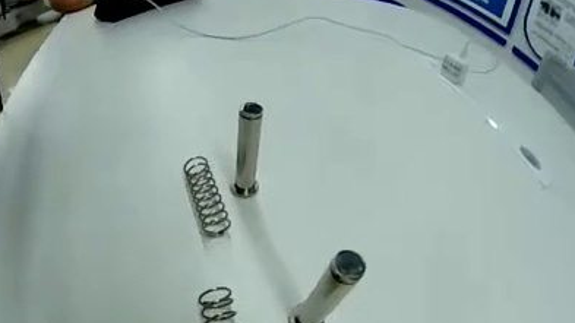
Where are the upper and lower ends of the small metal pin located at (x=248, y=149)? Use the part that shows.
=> (x=251, y=102) and (x=245, y=197)
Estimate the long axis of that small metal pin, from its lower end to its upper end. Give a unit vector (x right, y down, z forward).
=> (0.15, -0.72, -0.68)
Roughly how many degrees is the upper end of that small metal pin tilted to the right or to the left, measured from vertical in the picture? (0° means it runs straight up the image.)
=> 4 degrees right.
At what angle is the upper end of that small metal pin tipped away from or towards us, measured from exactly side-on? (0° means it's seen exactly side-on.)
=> 43 degrees towards.
